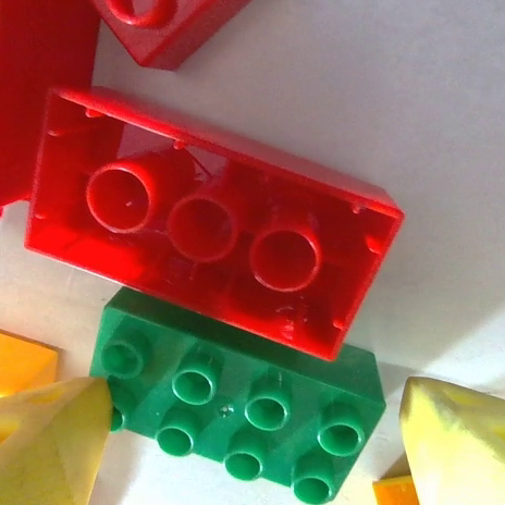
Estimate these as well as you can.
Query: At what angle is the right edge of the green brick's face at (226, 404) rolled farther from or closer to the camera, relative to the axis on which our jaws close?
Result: 8° closer to the camera
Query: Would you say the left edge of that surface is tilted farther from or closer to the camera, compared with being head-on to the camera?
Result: Farther from the camera
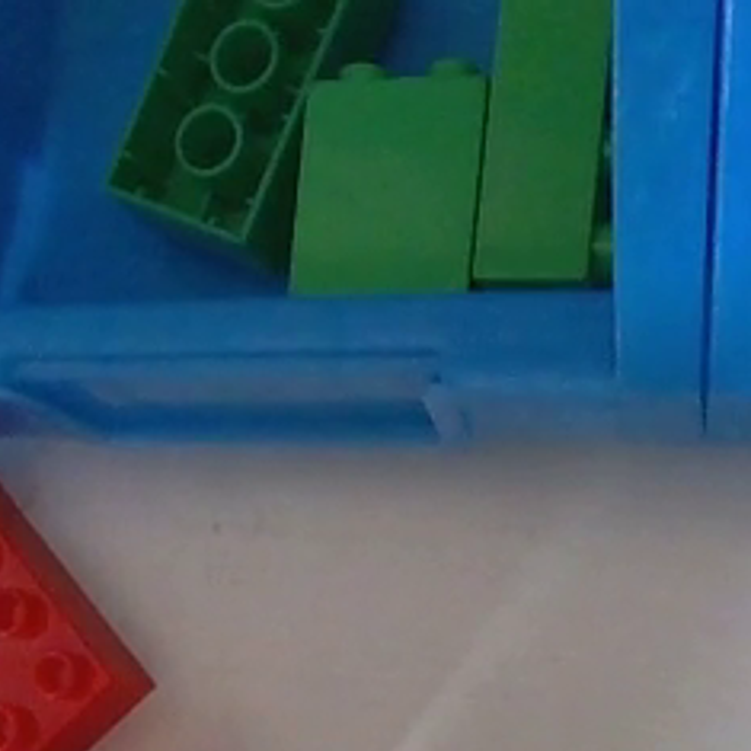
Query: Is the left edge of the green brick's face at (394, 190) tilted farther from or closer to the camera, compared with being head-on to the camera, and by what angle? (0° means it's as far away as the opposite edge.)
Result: 15° farther from the camera
